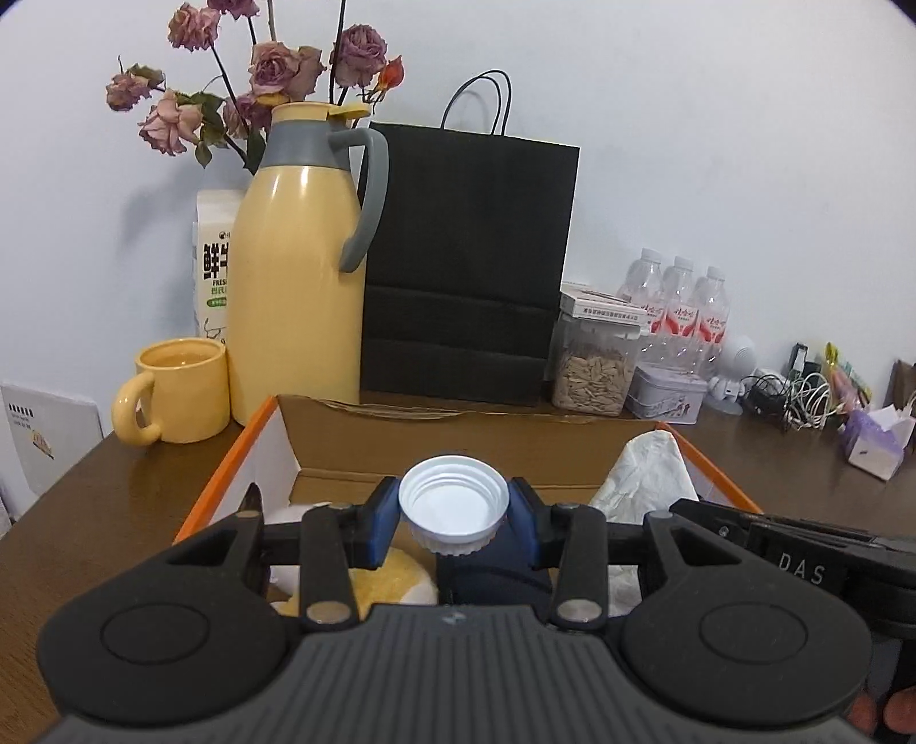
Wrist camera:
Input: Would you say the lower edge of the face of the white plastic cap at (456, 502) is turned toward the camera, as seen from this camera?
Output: Yes
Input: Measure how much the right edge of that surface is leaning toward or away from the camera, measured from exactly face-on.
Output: 4° away
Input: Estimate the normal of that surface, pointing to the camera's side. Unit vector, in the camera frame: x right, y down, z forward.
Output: [0.07, -0.72, -0.69]
